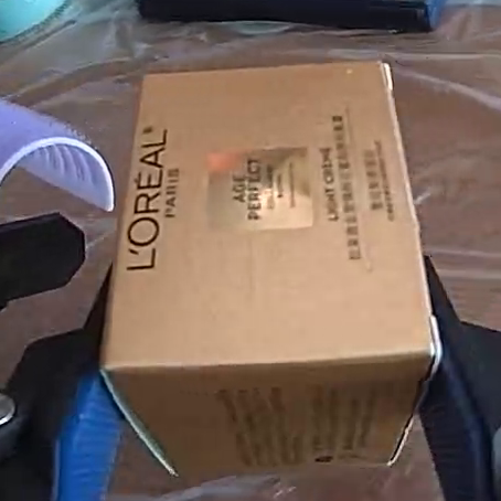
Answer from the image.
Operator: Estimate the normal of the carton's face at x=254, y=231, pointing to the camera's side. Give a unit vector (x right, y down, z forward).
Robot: (-0.10, -0.51, -0.86)
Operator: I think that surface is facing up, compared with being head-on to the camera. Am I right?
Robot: Yes
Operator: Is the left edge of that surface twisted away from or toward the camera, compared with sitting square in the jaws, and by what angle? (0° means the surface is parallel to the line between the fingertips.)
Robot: Away by 4°
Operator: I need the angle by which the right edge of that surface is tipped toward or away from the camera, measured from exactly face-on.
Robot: Toward by 6°
